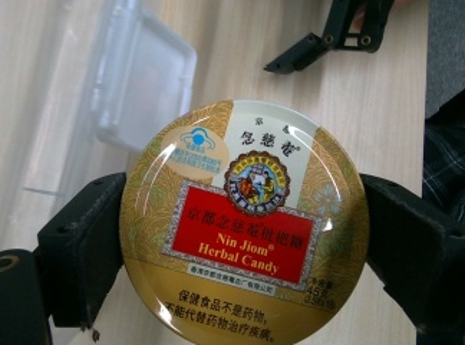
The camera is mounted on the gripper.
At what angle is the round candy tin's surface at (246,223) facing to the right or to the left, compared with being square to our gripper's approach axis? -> 0 degrees
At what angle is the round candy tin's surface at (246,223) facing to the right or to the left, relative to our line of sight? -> to the right by 7 degrees
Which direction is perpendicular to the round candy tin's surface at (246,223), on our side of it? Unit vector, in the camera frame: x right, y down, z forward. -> [0.07, -0.03, -1.00]
